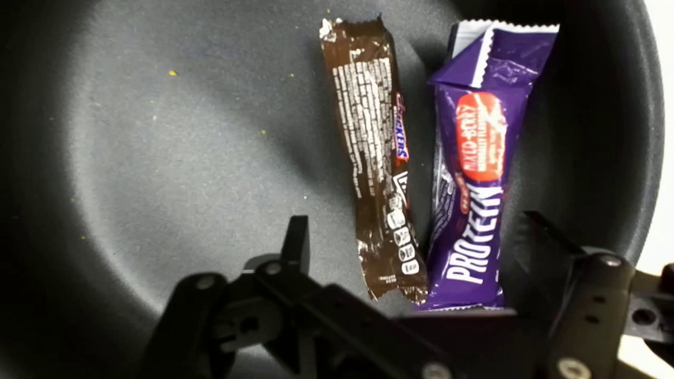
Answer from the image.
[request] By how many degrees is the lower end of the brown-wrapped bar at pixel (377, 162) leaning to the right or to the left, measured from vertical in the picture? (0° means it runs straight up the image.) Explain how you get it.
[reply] Ends: lower (395, 306); upper (358, 12)
Result: to the right by 7 degrees
